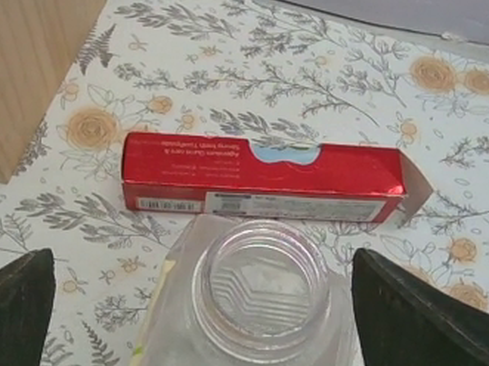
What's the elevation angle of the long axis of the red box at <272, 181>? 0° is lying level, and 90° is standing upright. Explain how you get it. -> Ends: right <430, 192>; left <121, 170>
Axis, left to right (right, down, forward): [1.00, 0.07, 0.06]
Up: [0.11, -0.49, -0.86]
Result: 1 degree
